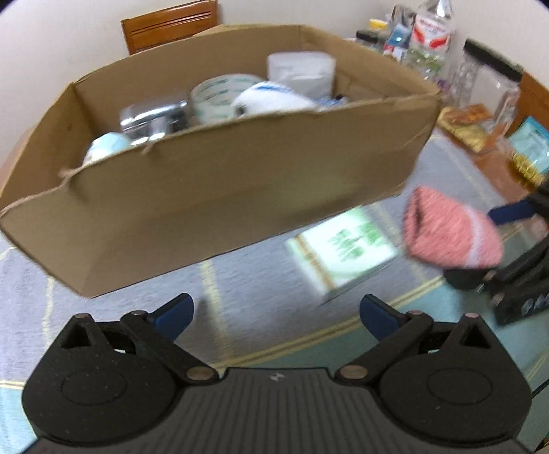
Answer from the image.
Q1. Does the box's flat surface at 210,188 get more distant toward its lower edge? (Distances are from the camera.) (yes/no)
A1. yes

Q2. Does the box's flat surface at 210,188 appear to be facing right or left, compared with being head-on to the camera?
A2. right

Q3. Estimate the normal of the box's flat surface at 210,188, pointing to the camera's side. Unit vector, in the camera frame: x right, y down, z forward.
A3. [0.36, 0.78, -0.51]

